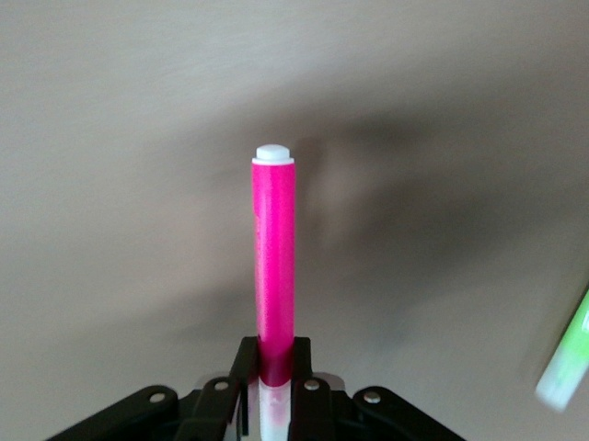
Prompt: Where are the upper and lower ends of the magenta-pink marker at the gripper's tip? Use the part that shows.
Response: x=273, y=145 and x=276, y=385

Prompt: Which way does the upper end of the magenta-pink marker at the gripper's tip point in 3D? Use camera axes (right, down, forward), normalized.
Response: (0.01, -0.95, -0.30)

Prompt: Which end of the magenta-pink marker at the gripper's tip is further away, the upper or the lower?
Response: Lower.

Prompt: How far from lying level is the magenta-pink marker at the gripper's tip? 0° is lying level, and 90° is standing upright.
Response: 5 deg.

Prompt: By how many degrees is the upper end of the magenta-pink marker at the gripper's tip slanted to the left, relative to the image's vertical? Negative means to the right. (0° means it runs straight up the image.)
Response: 1

